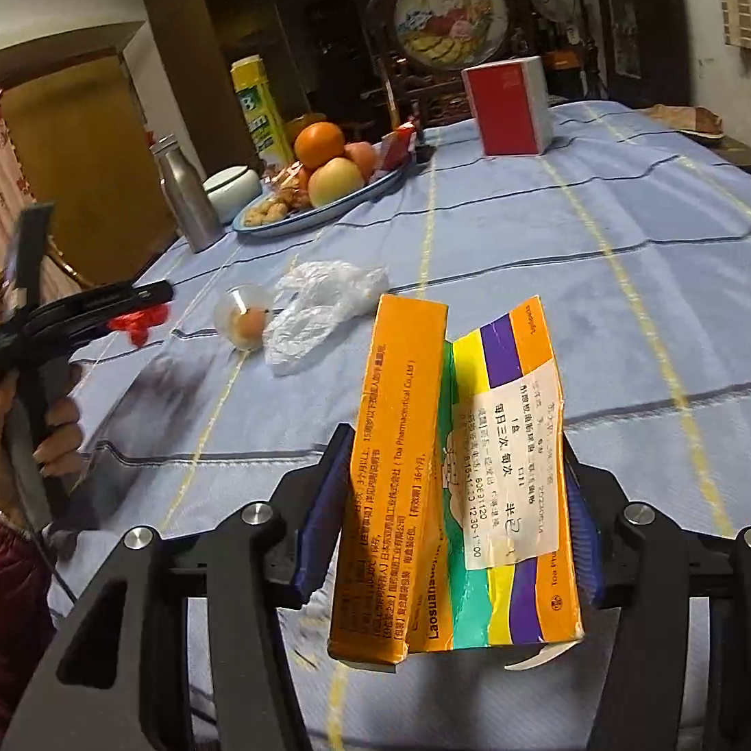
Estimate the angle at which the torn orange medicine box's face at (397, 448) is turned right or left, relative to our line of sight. Left by 3°
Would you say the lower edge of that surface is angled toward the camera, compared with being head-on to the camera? Yes
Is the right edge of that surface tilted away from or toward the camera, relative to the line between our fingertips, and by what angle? Away from the camera by 4°
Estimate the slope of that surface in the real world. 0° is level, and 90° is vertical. 28°
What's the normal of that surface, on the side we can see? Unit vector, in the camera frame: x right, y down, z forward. (-0.09, -0.39, -0.92)
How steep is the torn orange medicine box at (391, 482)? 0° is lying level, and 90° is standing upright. 20°
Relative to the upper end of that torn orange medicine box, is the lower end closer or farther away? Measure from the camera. Closer
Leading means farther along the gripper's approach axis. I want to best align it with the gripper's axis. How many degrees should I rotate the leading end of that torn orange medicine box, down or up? Turn it down by 45°
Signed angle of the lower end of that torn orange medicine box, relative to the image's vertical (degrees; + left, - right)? 5
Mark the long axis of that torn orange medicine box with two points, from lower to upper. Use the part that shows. (377, 664) and (411, 298)
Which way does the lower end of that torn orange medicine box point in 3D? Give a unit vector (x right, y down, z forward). (-0.13, 0.91, -0.39)
